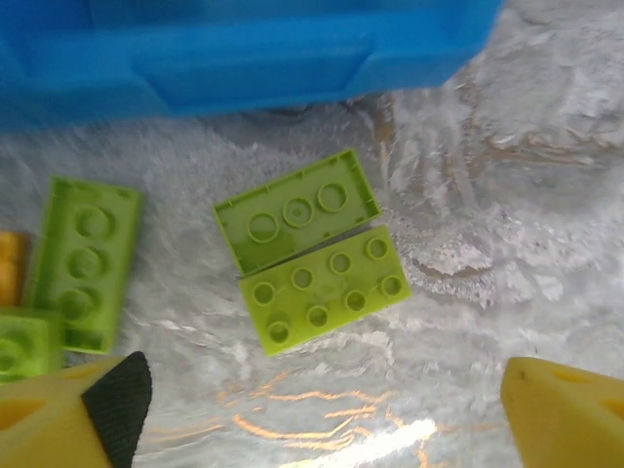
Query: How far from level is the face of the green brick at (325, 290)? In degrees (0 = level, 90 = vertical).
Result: 1 degree
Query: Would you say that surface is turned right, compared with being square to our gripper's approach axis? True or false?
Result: True
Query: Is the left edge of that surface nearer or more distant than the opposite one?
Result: Nearer
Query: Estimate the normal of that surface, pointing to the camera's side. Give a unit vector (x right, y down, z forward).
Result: (0.13, -0.08, -0.99)
